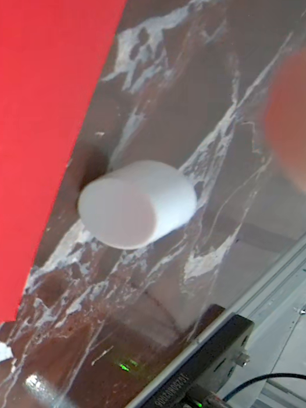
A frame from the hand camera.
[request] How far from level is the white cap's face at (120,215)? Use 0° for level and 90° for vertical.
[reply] 89 degrees
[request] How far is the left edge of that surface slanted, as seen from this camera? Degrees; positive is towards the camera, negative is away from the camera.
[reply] -26
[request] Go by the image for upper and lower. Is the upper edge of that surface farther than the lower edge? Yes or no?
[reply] no
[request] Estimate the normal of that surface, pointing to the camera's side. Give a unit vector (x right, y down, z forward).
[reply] [-0.38, 0.27, -0.89]
